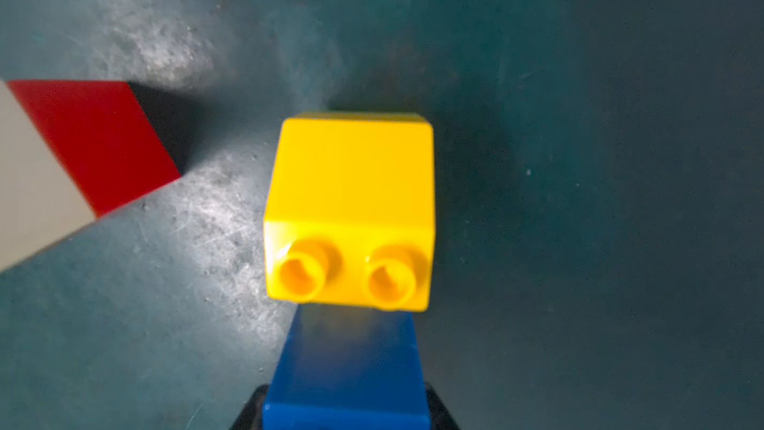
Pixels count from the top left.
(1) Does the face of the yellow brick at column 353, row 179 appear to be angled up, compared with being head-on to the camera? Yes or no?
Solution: yes
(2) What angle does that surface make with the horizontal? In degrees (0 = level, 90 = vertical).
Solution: 41°
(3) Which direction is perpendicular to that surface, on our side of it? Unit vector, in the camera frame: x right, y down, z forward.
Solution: (0.08, -0.41, -0.91)
